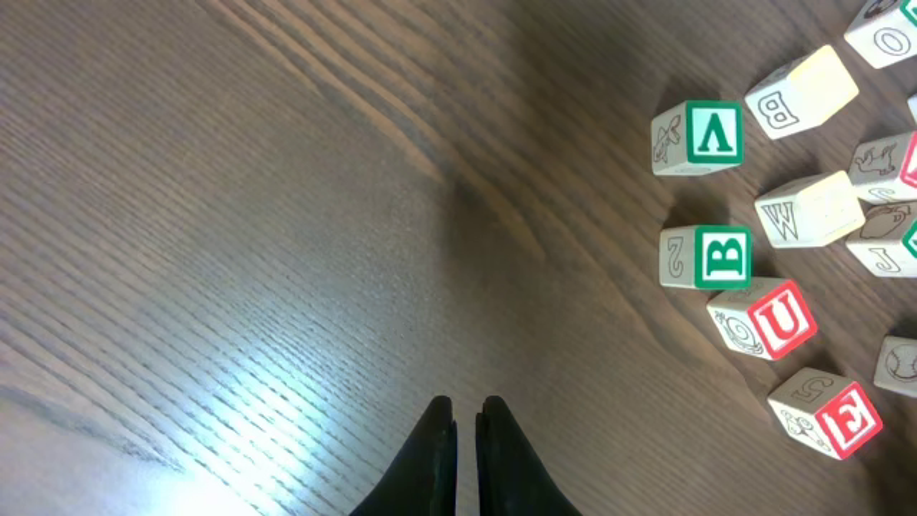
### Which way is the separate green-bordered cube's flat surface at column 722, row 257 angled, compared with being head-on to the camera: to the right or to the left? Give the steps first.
Normal (right, down, forward): x=0.11, y=-0.01, z=-0.99
Result: Right

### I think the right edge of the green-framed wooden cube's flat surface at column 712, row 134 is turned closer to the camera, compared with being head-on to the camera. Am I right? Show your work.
Normal (right, down, forward): x=0.11, y=-0.01, z=-0.99
Result: No

